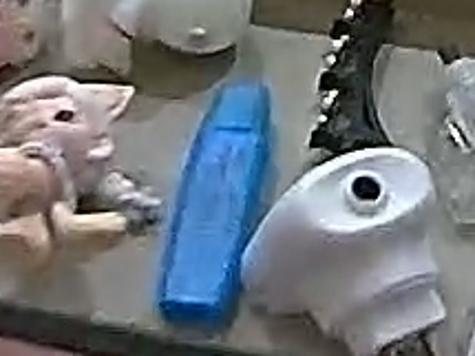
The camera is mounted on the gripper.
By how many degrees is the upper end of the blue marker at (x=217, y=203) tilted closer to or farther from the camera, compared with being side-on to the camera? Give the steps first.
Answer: Ends: upper (x=251, y=78); lower (x=184, y=327)
Axis, lower to upper (right, down, forward): x=0.19, y=-0.73, z=0.66
Result: Farther by 41°
